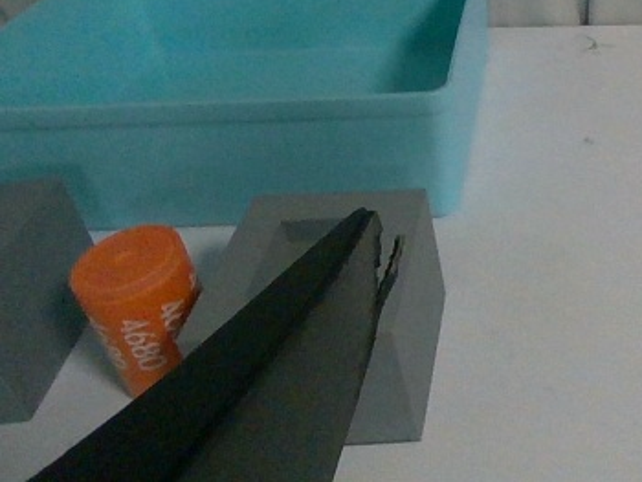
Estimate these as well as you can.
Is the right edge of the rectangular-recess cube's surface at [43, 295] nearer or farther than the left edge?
Farther

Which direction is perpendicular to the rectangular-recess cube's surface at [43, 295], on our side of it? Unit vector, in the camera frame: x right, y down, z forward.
(0.96, -0.02, -0.27)

